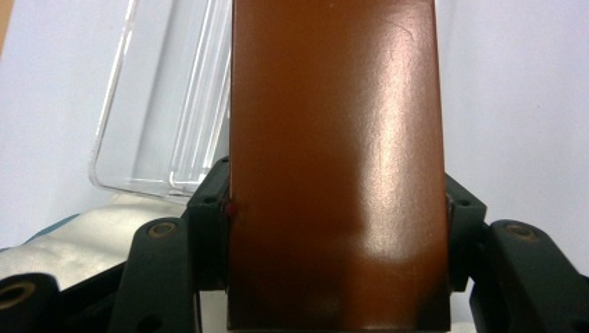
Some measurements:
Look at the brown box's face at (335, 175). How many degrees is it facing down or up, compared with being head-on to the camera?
2 degrees up
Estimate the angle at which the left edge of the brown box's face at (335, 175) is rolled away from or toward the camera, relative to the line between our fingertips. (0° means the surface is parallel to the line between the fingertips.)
3 degrees away from the camera
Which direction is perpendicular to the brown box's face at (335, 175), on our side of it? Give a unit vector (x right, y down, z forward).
(-0.05, -0.07, -1.00)
